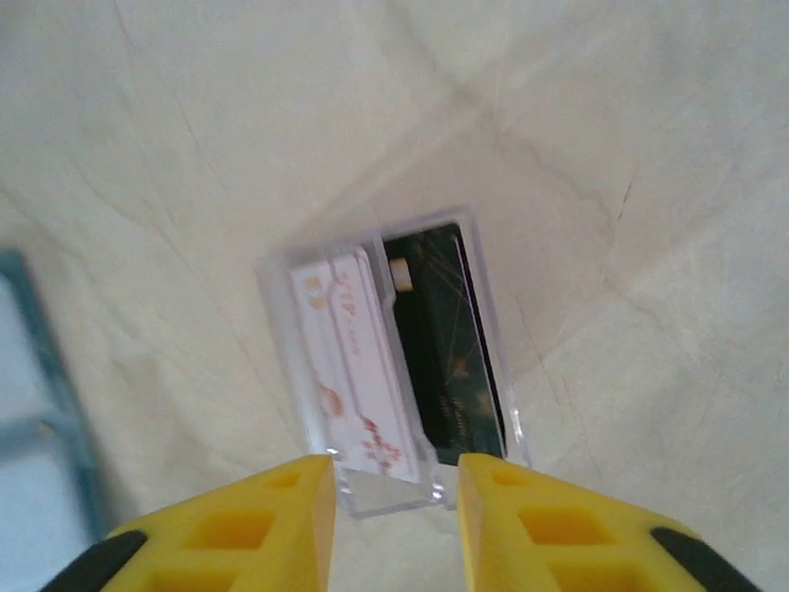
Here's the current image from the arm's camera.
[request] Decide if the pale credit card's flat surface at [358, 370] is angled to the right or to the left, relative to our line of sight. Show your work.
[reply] Normal (right, down, forward): (-0.62, 0.25, -0.74)
Result: Left
